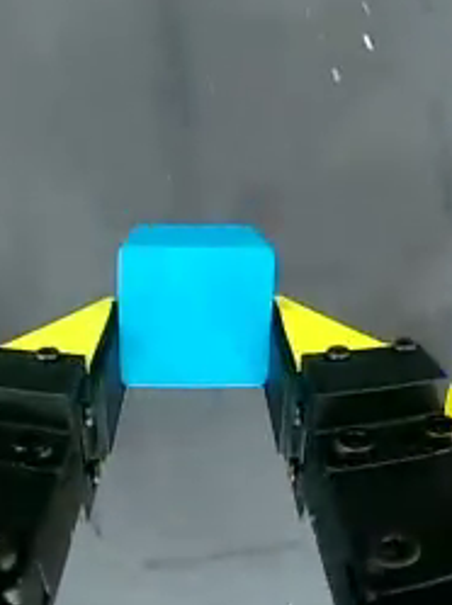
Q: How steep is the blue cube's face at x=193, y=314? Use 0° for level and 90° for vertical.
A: 4 degrees.
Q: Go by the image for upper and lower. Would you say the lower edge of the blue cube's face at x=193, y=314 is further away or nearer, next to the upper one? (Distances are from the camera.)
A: Further away.
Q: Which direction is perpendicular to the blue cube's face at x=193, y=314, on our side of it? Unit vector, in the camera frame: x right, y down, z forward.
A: (0.05, 0.31, -0.95)
